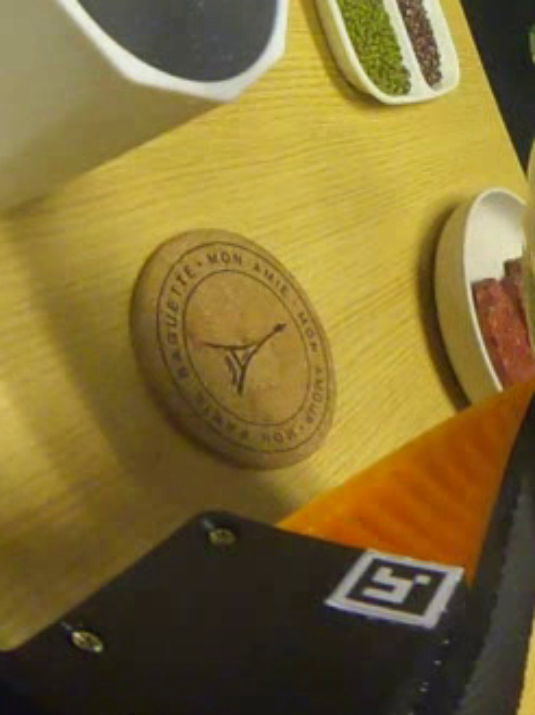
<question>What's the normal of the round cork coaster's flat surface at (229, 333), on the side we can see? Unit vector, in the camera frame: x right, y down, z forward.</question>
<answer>x=0.65, y=-0.26, z=-0.71</answer>
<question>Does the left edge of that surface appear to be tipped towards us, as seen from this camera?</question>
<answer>Yes.</answer>
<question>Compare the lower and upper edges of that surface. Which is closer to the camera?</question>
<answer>Lower.</answer>
